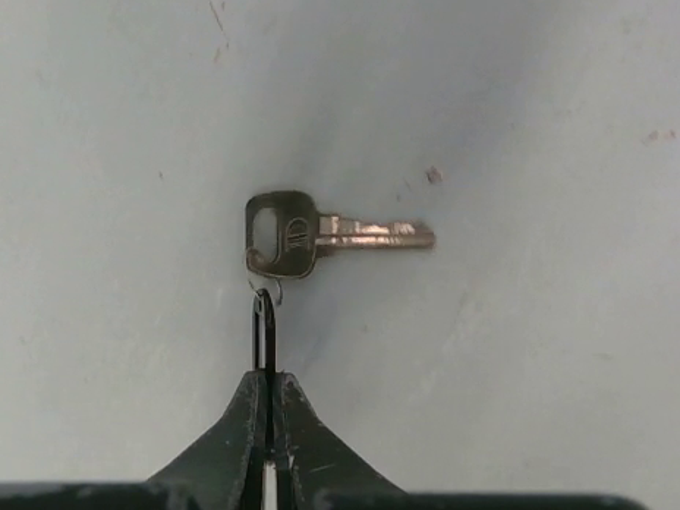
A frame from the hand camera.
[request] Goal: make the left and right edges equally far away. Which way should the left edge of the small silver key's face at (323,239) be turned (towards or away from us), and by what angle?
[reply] turn it 4 deg away from us
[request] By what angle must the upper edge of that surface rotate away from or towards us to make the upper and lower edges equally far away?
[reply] turn it 6 deg away from us
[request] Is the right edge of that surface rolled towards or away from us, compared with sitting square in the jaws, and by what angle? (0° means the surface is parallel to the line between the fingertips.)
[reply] 0 deg
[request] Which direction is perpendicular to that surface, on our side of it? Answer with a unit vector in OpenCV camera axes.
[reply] x=0.10, y=0.14, z=-0.99
